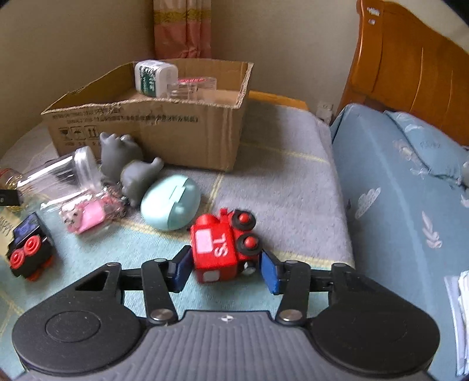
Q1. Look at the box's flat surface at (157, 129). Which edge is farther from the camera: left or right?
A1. The left edge

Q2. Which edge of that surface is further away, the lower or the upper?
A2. The lower edge

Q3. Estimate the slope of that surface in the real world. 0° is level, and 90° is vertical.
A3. 88 degrees

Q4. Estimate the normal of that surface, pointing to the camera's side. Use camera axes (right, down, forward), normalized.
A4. [-0.10, 0.69, -0.72]

